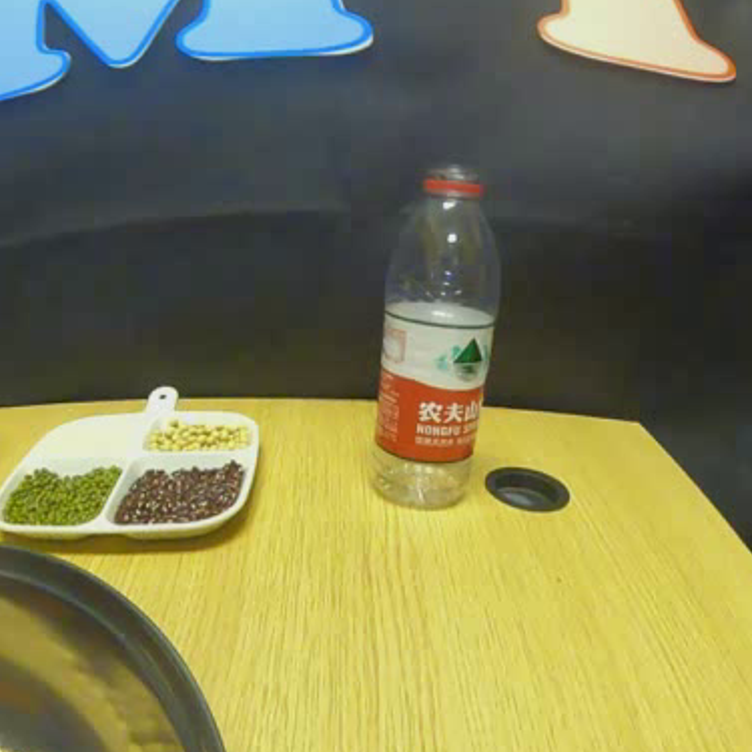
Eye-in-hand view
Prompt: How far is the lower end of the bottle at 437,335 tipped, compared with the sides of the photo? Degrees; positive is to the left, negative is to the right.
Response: 6

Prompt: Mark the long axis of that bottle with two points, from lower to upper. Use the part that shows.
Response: 415,506 and 452,166

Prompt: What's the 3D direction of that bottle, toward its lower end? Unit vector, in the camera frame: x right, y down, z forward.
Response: [-0.09, 0.99, 0.14]

